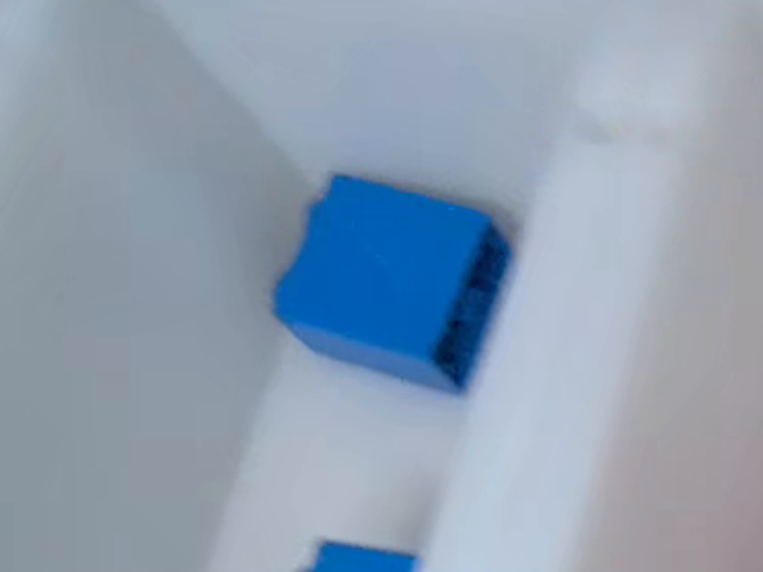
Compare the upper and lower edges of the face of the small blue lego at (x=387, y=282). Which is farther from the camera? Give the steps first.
Normal (right, down, forward): (-0.48, -0.44, -0.76)
Result: Upper
